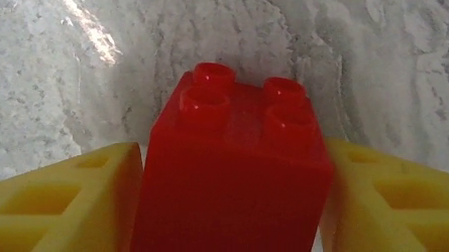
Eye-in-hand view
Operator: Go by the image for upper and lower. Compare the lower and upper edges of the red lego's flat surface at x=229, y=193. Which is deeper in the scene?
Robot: the lower edge
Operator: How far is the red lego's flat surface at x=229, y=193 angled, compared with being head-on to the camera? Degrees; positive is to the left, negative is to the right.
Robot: 1
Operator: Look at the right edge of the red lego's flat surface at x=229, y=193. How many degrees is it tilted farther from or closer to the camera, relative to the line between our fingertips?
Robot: closer to the camera by 2 degrees
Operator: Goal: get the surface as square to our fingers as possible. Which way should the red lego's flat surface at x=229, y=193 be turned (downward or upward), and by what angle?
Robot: turn it downward by 14 degrees
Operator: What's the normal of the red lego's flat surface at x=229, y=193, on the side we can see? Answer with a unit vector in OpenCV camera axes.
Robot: x=-0.03, y=0.46, z=-0.89
